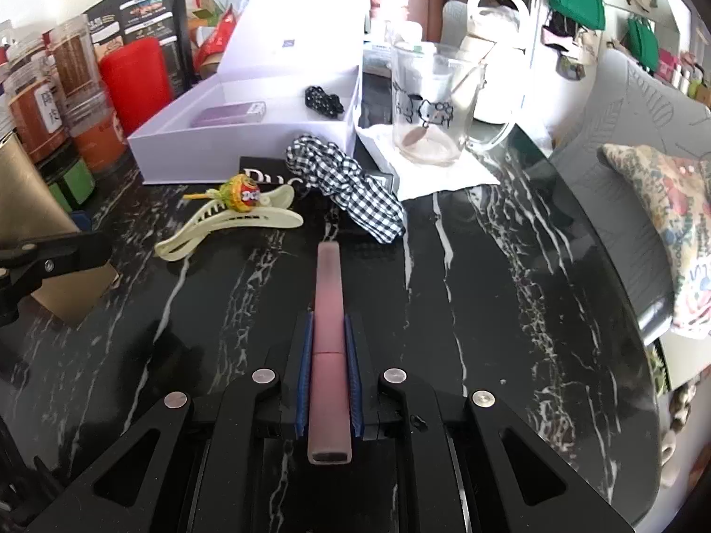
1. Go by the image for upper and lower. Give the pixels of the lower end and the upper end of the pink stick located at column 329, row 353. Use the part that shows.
column 329, row 465 and column 328, row 240
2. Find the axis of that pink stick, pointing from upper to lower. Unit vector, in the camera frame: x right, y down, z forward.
[0.08, 0.47, -0.88]
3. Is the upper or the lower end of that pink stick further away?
upper
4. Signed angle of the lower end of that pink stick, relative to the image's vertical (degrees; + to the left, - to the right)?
0
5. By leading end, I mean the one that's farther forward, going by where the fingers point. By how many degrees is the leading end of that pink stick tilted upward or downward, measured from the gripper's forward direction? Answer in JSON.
{"direction": "up", "degrees": 9}
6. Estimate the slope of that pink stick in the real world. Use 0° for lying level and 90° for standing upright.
24 degrees
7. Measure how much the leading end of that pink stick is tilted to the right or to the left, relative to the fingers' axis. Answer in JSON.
{"direction": "none", "degrees": 0}
